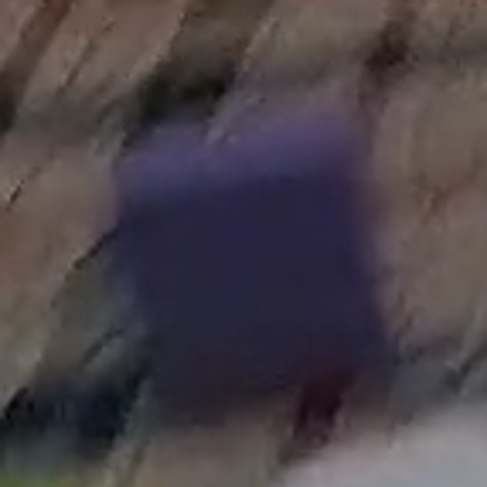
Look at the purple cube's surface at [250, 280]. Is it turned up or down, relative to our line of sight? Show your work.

Normal (right, down, forward): [-0.06, 0.40, -0.92]
Result: down

